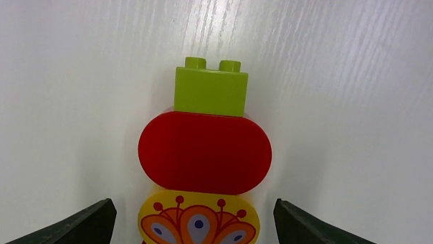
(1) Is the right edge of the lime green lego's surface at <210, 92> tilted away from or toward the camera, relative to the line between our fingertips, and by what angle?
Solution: 3° toward
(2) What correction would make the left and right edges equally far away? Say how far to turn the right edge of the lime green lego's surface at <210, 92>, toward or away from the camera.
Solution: Turn it 2° away from the camera
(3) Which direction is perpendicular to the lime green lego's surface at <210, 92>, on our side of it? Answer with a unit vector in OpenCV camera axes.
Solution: (-0.01, 0.10, -0.99)
